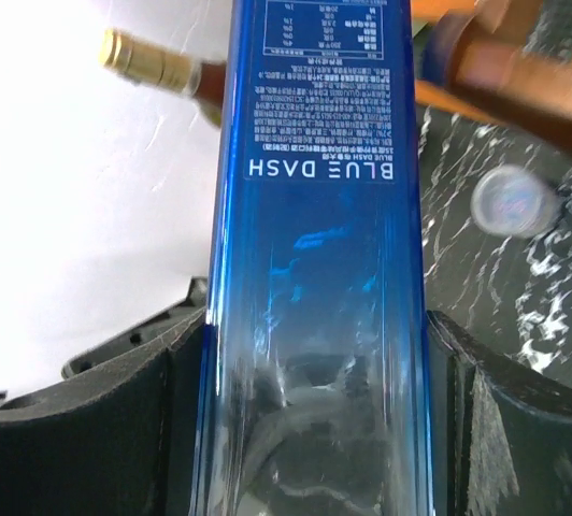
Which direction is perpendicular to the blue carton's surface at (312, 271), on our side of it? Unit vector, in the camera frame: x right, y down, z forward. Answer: [-0.08, -0.28, -0.96]
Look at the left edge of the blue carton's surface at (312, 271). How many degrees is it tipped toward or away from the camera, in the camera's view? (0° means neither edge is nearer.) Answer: away by 1 degree
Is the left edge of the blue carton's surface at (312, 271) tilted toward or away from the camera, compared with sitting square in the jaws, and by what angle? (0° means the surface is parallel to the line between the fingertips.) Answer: toward by 2 degrees
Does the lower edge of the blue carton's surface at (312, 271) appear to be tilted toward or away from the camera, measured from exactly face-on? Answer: toward
